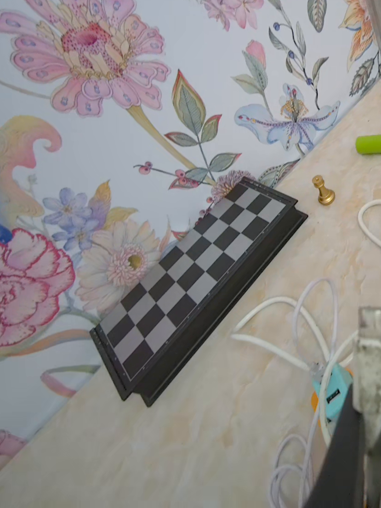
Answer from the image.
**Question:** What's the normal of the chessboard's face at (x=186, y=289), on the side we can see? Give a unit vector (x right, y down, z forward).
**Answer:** (-0.64, -0.56, -0.52)

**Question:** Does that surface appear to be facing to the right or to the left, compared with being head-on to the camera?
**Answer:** Left

